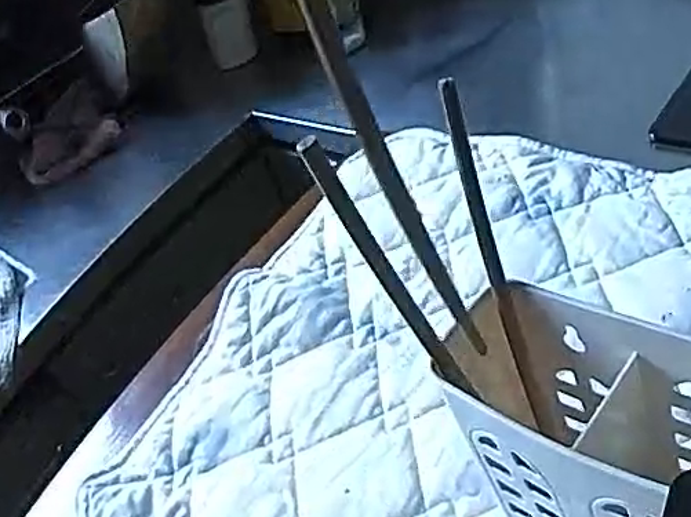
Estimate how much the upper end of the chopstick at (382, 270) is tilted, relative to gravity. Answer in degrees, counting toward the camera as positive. -7
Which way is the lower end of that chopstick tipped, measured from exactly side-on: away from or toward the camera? Away
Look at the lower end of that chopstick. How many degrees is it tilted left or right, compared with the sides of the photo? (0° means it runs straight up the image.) Right by 33°
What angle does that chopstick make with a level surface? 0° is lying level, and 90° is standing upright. 78°
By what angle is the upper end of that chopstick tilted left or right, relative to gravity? Left by 9°
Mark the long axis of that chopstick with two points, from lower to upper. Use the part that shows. (469, 397) and (304, 139)
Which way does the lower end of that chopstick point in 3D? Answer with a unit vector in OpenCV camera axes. (0.50, 0.72, 0.48)
